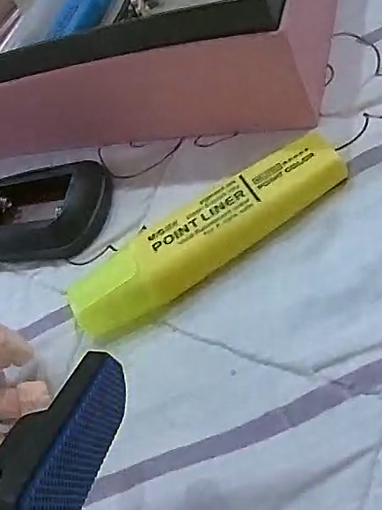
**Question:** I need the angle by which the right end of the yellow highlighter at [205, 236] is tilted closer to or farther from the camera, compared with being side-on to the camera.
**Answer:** closer by 2°

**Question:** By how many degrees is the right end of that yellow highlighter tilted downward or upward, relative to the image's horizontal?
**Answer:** up by 35°

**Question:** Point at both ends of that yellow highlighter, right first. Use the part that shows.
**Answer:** [335, 147] and [77, 327]

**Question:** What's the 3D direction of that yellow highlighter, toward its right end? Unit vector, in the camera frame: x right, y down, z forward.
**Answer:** [0.82, -0.57, -0.07]

